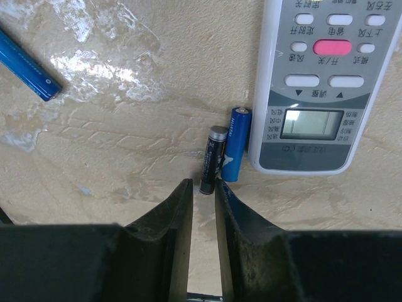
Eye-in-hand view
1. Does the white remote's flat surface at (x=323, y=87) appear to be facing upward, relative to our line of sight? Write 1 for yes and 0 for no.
0
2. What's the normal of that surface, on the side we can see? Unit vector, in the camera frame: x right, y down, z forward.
x=-0.05, y=0.53, z=-0.85
